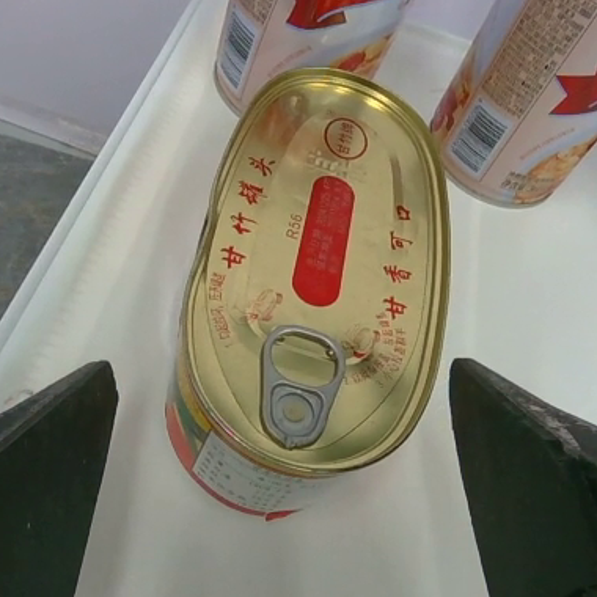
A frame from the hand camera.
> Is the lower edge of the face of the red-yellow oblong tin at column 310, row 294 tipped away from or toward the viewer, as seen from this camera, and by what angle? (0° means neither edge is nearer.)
toward by 34°
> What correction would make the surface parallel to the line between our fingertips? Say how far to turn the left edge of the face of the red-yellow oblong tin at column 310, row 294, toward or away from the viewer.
turn it away from the viewer by 16°
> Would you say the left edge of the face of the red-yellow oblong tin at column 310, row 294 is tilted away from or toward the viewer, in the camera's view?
toward
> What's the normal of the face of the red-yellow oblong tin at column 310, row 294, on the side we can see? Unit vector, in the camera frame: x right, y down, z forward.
[0.28, -0.53, -0.80]
